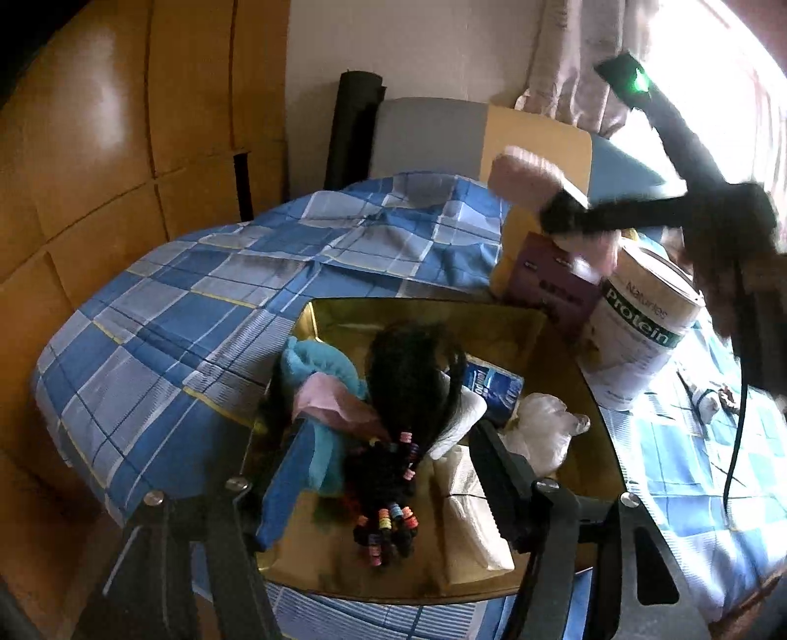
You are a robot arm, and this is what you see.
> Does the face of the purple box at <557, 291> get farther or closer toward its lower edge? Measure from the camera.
Farther
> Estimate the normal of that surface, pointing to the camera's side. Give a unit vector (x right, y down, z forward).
x=-0.49, y=0.52, z=-0.70
